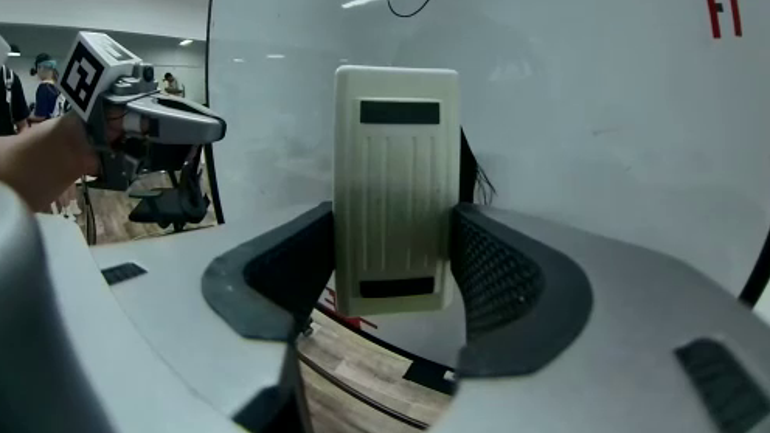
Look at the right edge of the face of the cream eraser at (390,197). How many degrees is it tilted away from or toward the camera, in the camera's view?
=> away from the camera by 5°
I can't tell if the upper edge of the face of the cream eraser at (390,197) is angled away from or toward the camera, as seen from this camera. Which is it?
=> toward the camera
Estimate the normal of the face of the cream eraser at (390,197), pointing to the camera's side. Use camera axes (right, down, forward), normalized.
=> [0.06, 0.38, -0.92]
